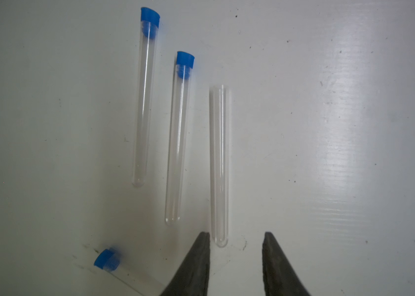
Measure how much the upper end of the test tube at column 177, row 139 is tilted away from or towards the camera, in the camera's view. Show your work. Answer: Ends: upper column 183, row 51; lower column 171, row 225
Axis, lower to upper (right, down, forward): x=0.09, y=-0.99, z=-0.10
Result: 5 degrees towards the camera
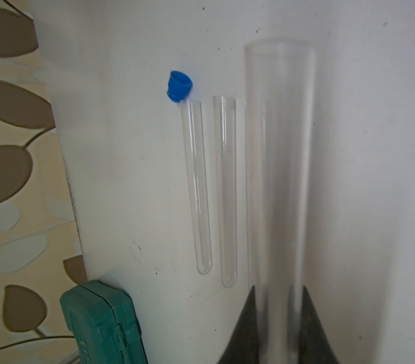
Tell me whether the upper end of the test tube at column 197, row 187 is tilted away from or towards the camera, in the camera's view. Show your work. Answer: Ends: upper column 190, row 100; lower column 204, row 274
Axis, lower to upper (right, down, forward): x=-0.07, y=-0.97, z=-0.22
Result: towards the camera
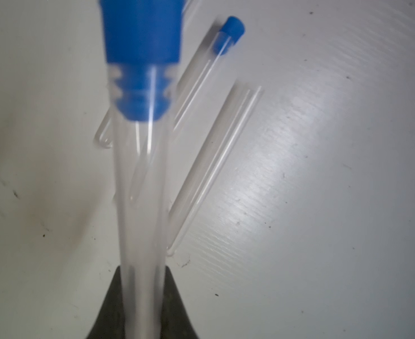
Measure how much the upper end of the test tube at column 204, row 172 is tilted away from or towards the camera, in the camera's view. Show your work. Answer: Ends: upper column 250, row 82; lower column 163, row 252
Axis, lower to upper (right, down, forward): x=0.46, y=-0.89, z=-0.02
Result: 3 degrees towards the camera
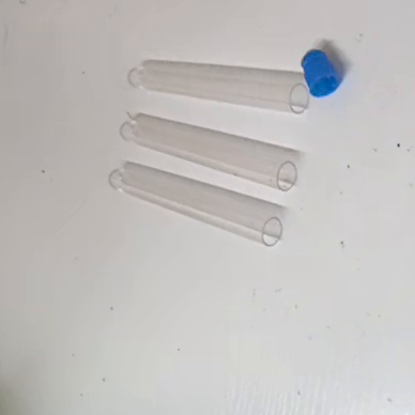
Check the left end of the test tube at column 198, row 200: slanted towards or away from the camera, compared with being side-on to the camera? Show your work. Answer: Ends: left column 111, row 171; right column 284, row 229
Axis, right to left (right, down, forward): x=-0.65, y=-0.21, z=0.73
Result: away from the camera
